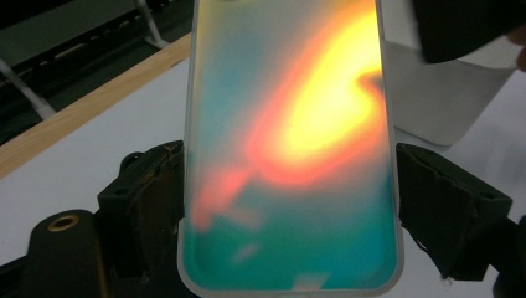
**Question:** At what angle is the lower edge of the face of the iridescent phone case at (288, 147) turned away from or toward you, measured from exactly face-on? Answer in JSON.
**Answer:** {"direction": "toward", "degrees": 12}

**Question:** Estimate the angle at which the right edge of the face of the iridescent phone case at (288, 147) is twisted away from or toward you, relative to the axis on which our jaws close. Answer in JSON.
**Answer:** {"direction": "none", "degrees": 0}

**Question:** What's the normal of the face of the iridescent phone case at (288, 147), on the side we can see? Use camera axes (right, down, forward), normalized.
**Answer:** (-0.01, -0.20, -0.98)

